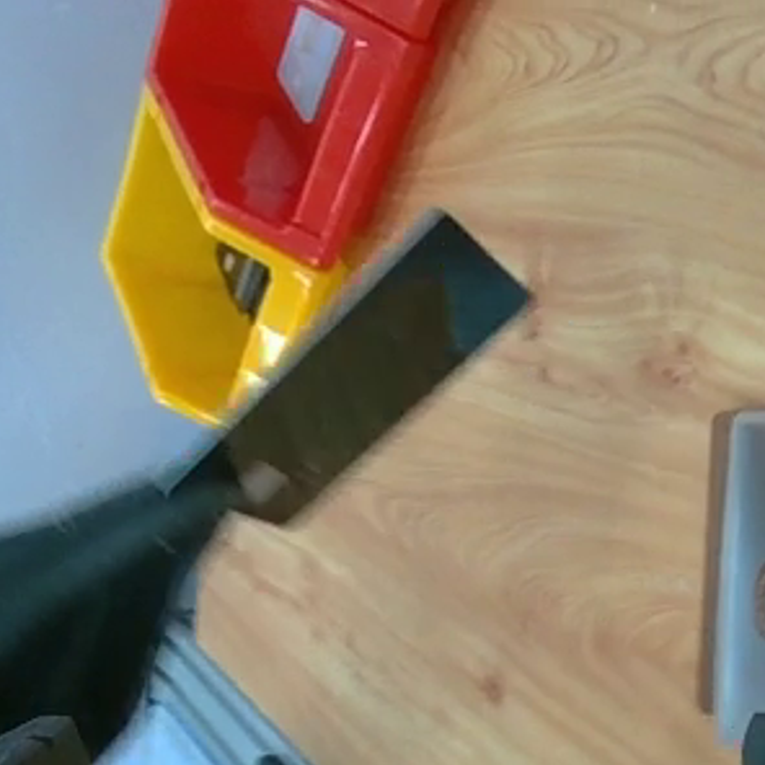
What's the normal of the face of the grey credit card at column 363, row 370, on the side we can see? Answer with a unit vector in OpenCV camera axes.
(0.32, 0.35, -0.88)
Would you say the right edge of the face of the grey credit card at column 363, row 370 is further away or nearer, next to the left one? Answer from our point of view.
Further away.
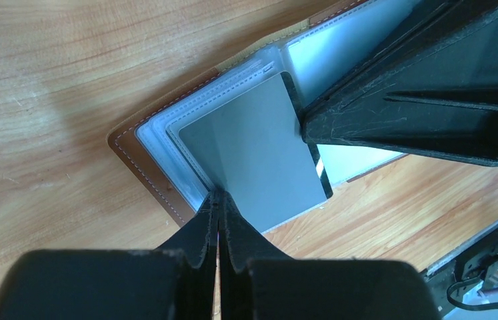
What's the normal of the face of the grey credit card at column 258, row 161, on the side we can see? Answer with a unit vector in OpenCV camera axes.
(0.25, 0.40, -0.88)
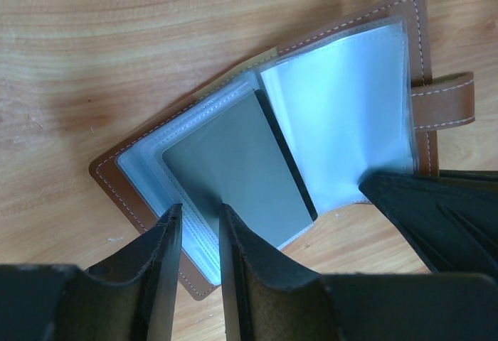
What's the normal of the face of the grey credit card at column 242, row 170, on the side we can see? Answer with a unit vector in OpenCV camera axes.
(0.39, 0.32, -0.86)
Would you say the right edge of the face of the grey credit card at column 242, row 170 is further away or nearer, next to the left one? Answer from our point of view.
Further away.
